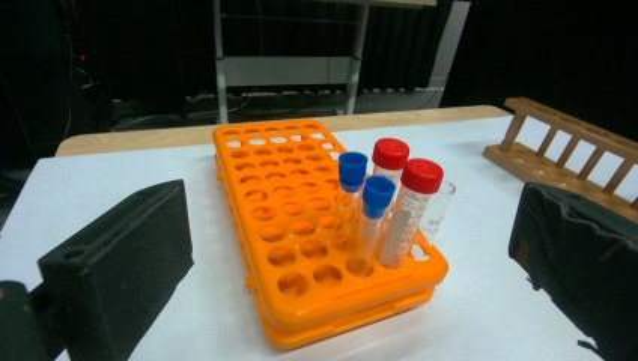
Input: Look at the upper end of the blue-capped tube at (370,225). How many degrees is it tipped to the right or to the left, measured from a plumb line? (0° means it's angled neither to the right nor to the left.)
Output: 1° to the left.
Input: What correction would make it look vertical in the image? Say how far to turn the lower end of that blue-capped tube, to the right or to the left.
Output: Turn it 13° to the right.
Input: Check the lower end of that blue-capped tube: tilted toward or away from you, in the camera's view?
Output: Away from me.
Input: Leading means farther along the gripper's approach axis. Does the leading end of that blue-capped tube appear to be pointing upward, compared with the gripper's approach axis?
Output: Nope.
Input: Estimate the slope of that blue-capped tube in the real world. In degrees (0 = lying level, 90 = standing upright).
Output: 87°.
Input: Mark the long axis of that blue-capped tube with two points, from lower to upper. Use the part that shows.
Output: (358,275) and (381,176)
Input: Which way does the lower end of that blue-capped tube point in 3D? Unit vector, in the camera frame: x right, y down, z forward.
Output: [-0.08, 0.81, 0.59]
